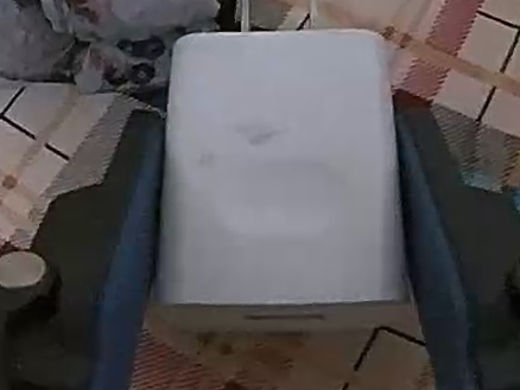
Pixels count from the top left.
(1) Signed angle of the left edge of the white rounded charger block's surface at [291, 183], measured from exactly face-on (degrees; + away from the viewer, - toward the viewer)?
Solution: 3
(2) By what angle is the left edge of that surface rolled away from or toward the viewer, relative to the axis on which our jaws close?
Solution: away from the viewer by 4 degrees
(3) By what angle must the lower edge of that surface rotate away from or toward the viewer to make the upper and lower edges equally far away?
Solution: turn it away from the viewer by 22 degrees
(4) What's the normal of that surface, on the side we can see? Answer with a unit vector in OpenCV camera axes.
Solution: [-0.08, -0.35, -0.93]
